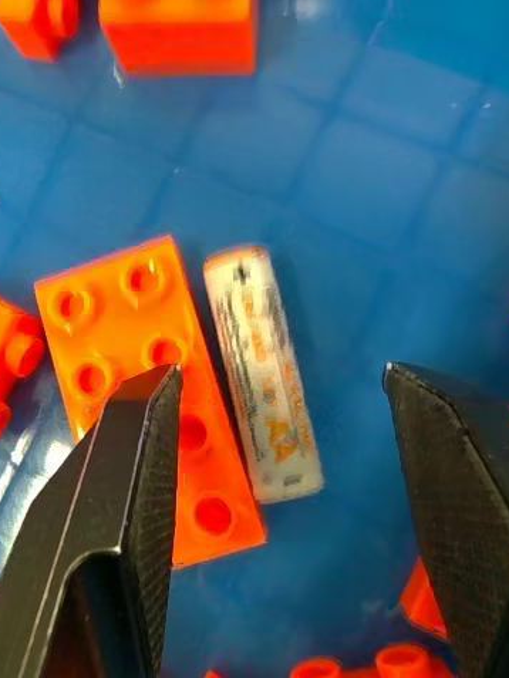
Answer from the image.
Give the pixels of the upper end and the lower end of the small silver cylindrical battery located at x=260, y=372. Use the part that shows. x=233, y=249 and x=288, y=500
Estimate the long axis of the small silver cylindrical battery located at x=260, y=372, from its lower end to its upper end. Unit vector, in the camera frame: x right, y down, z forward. x=-0.21, y=-0.97, z=0.13
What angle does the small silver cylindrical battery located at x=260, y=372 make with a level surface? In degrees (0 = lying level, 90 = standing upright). 2 degrees
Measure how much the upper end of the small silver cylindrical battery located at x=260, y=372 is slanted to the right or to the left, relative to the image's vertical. To the left by 12 degrees
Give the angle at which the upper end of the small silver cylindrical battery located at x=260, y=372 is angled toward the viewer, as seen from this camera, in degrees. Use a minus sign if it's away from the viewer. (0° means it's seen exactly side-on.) -4
